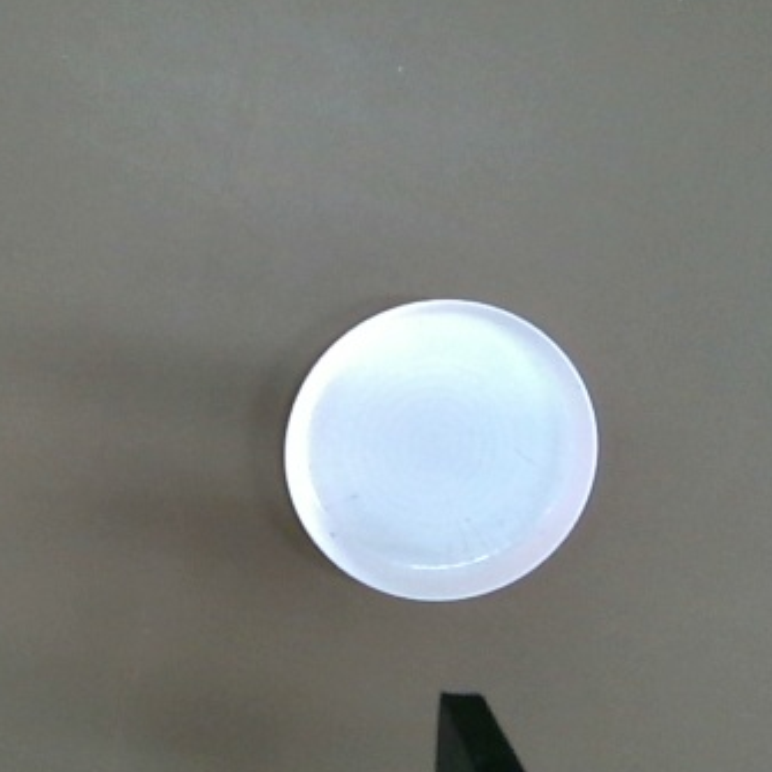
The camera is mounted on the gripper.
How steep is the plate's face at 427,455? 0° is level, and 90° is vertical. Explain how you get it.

Normal (right, down, forward): [0.12, 0.16, -0.98]
Up: [0.12, 0.17, -0.98]
Result: 1°.

